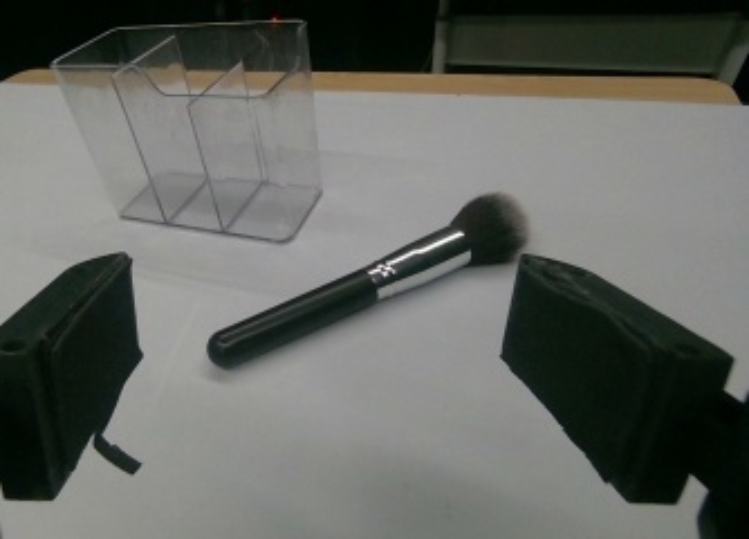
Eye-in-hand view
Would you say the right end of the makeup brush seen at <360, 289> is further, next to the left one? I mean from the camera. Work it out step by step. Ends: right <524, 216>; left <209, 355>
Axis, left to right (right, down, forward): (0.86, -0.38, 0.35)
Result: yes
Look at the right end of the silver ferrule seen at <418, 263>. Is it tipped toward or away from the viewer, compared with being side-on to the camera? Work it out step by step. Ends: right <467, 241>; left <371, 284>
Axis, left to right (right, down, forward): (0.85, -0.39, 0.36)
Result: away
